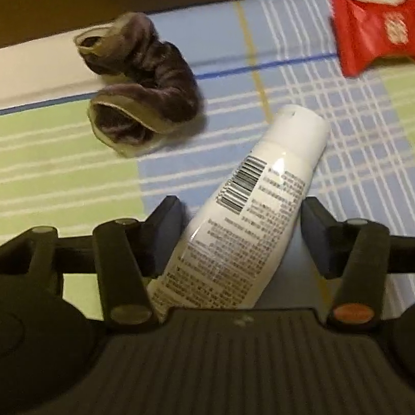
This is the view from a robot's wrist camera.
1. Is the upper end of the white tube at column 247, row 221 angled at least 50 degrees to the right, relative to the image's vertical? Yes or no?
no
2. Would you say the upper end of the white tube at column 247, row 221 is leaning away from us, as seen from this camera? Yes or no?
yes
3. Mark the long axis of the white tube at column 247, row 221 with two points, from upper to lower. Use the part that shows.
column 311, row 111 and column 180, row 327
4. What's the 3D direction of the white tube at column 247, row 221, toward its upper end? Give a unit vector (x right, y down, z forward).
[0.53, -0.82, 0.22]
